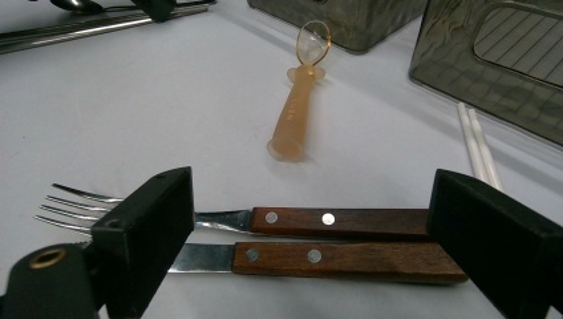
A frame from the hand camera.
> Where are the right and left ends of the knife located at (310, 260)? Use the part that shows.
(464, 263) and (171, 256)
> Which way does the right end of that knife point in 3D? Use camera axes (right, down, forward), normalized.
(0.99, -0.02, -0.14)
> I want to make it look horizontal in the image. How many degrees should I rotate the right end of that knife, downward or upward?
Turn it upward by 2°
